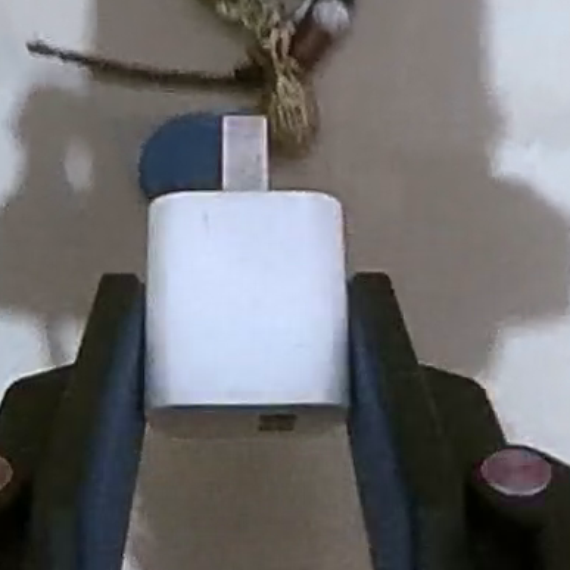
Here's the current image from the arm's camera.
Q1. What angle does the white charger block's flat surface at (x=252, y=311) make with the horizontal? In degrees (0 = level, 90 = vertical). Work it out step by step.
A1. Normal (right, down, forward): [0.09, -0.30, -0.95]
Up: [0.00, 0.01, -1.00]
Result: 19 degrees.

